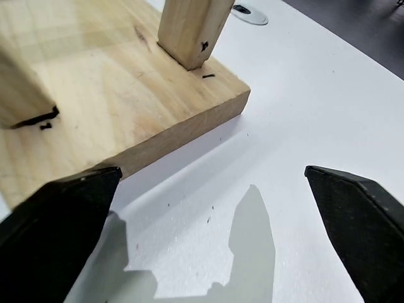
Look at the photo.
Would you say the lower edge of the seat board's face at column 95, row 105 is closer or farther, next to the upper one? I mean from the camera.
closer
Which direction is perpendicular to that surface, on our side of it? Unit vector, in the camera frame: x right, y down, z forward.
x=0.29, y=-0.58, z=-0.76
